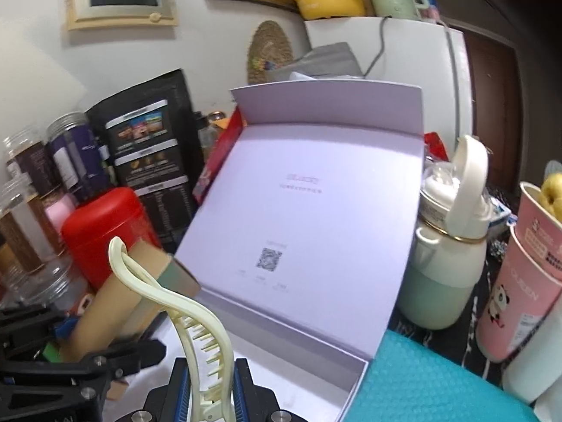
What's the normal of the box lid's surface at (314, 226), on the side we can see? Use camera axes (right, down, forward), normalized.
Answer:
(-0.34, -0.53, -0.78)
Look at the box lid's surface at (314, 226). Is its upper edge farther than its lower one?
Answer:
Yep.
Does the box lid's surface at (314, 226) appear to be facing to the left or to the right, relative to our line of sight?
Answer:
Left.
